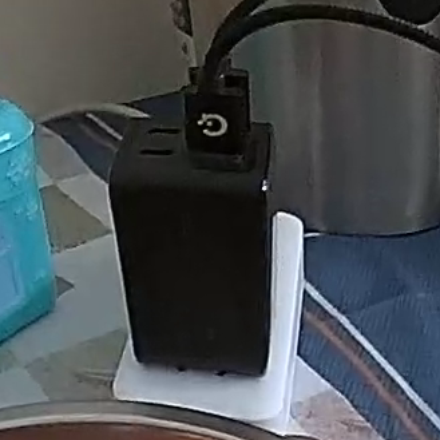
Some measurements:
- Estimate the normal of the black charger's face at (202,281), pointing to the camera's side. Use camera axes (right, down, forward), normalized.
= x=-0.10, y=0.53, z=-0.84
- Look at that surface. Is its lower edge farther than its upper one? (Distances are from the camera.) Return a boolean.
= True
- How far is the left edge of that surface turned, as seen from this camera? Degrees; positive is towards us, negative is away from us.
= -9
